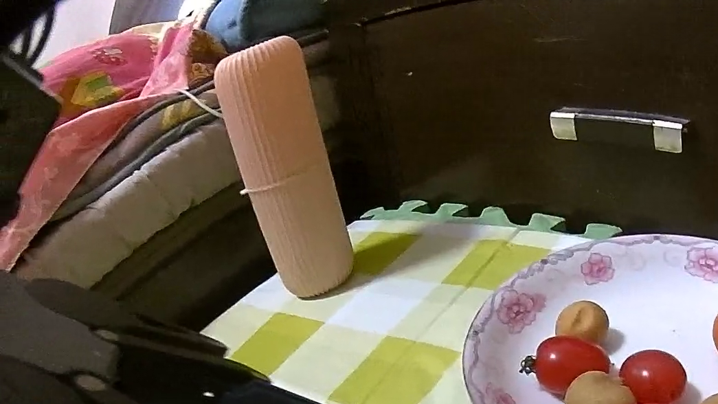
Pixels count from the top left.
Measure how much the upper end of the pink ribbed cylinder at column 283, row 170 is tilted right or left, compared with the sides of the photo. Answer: 16 degrees left
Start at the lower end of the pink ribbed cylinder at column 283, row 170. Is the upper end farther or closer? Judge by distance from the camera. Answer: Closer
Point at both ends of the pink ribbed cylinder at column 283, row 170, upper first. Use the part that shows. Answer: column 252, row 46 and column 324, row 295
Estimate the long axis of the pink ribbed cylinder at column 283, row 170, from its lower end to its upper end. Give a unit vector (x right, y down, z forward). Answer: x=-0.26, y=-0.91, z=-0.32
